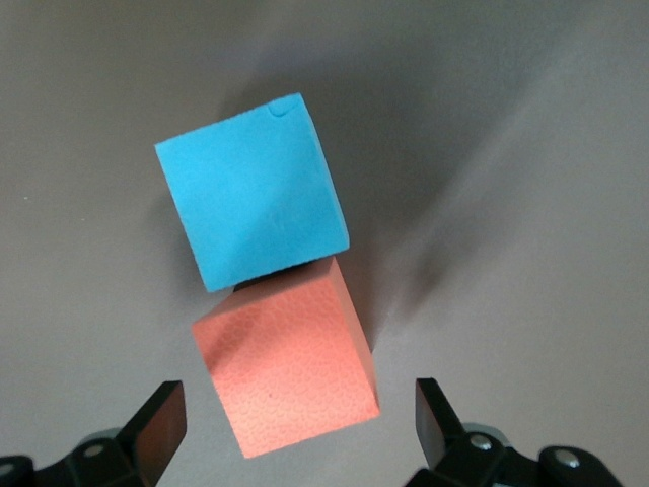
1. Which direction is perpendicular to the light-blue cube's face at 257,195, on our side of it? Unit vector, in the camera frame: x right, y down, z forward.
[-0.04, 0.11, -0.99]
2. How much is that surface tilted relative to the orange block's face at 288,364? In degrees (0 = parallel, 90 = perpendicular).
0°.
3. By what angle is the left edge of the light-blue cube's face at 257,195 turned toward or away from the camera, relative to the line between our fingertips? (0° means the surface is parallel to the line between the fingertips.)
3° away.
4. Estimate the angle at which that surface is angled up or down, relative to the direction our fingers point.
0°.
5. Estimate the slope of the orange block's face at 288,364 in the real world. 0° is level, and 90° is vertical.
1°.
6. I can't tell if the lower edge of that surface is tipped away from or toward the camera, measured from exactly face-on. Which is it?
Away.
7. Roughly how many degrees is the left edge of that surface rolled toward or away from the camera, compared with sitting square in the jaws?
3° away.
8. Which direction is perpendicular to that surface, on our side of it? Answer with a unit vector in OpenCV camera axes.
[-0.04, 0.11, -0.99]
